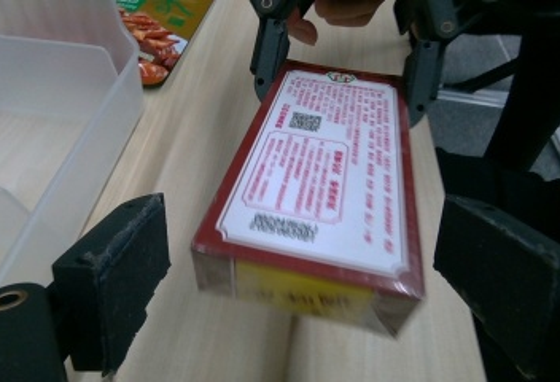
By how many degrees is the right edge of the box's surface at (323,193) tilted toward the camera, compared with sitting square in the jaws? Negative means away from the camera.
-2

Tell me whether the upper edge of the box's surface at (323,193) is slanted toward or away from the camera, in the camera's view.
Away.

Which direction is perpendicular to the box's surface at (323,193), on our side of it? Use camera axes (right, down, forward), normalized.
[0.05, -0.70, -0.71]

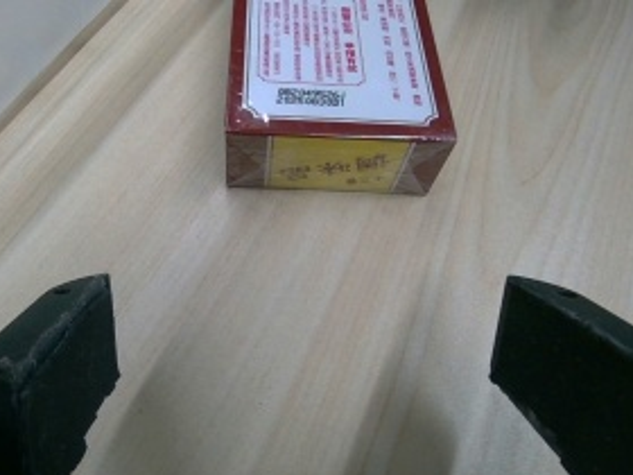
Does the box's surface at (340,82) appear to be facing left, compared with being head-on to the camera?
No.

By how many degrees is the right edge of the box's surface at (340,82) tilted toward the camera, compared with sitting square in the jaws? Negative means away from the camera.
-2

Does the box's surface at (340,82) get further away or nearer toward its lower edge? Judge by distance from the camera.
Nearer.

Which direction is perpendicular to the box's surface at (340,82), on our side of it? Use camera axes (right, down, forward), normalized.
[0.14, -0.50, -0.85]

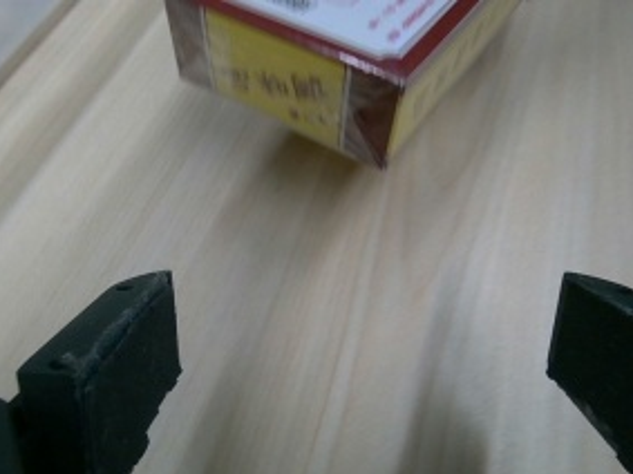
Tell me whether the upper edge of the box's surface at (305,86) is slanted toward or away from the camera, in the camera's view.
Toward.

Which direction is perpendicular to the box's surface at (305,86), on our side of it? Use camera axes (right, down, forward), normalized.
[-0.53, 0.63, -0.57]

